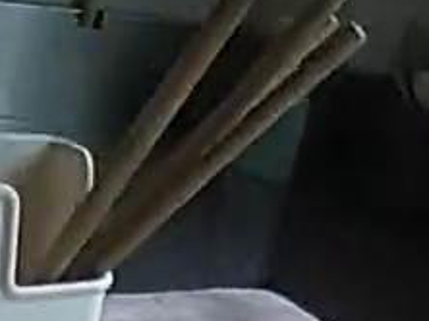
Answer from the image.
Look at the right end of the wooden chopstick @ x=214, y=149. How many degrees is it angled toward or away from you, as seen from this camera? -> 14 degrees toward me
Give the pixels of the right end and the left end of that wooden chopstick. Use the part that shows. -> x=354, y=20 and x=73, y=280
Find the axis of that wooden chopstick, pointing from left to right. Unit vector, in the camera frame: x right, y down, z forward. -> [0.71, -0.66, -0.25]
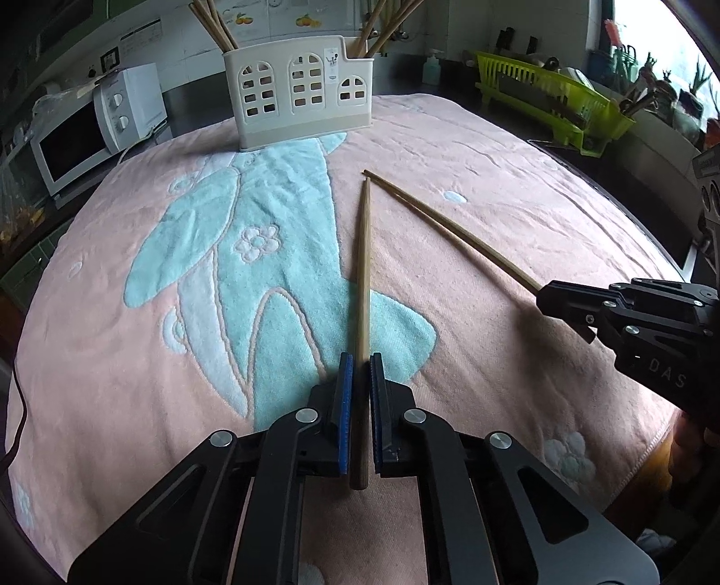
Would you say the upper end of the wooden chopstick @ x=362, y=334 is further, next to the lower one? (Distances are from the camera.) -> yep
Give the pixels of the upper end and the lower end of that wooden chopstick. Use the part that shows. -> x=365, y=177 and x=358, y=489
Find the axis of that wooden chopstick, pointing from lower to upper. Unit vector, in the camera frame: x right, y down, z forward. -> [0.02, -0.77, 0.64]
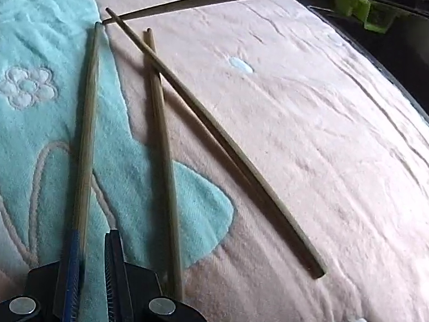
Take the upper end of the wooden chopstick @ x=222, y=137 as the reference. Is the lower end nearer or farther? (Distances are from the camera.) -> nearer
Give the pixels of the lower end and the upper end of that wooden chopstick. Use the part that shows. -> x=322, y=275 and x=105, y=9
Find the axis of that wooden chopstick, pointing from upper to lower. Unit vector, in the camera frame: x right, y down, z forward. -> [0.58, 0.75, -0.32]
